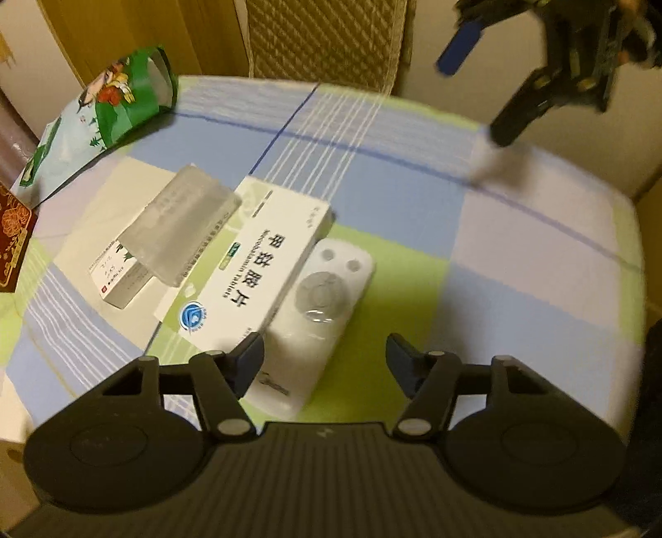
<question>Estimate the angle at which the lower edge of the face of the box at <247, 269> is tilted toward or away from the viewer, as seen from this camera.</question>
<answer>25° toward the viewer.</answer>
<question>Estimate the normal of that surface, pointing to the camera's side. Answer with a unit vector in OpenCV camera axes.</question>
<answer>x=-0.05, y=-0.41, z=-0.91</answer>
